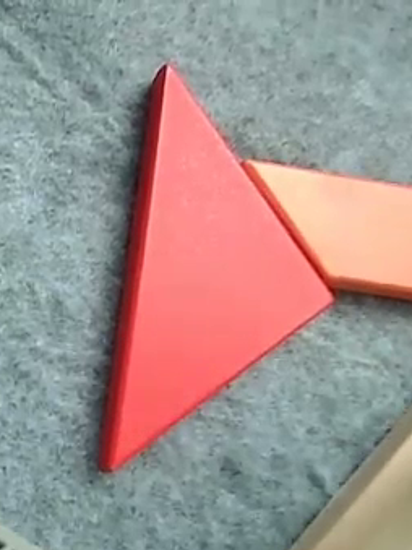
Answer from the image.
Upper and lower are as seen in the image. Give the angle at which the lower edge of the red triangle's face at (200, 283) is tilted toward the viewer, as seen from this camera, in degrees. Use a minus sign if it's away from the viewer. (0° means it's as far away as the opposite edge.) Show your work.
Normal (right, down, forward): [0.42, -0.22, -0.88]
Result: 14
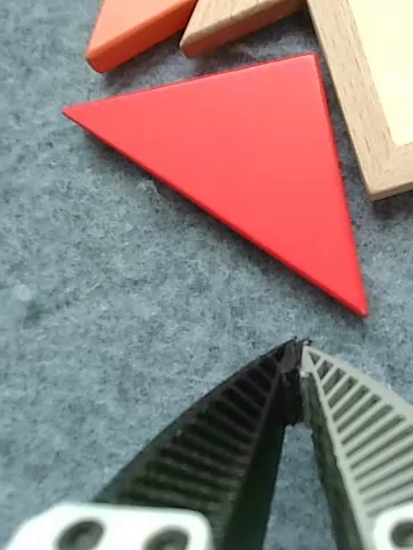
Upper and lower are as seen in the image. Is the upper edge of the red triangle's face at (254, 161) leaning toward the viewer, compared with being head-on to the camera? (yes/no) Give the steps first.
Normal (right, down, forward): [-0.30, -0.07, -0.95]
Result: No.
